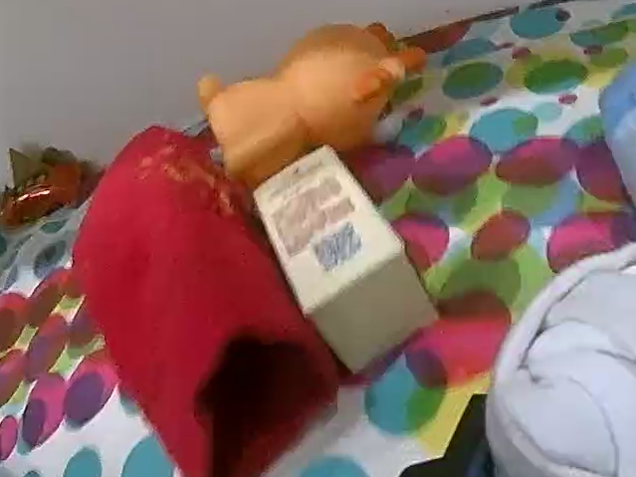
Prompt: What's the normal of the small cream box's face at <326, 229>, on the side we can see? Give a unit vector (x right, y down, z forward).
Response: x=-0.41, y=-0.68, z=-0.61

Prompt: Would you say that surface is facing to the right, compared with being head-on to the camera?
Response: nope

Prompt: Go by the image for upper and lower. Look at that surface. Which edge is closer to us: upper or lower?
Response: lower

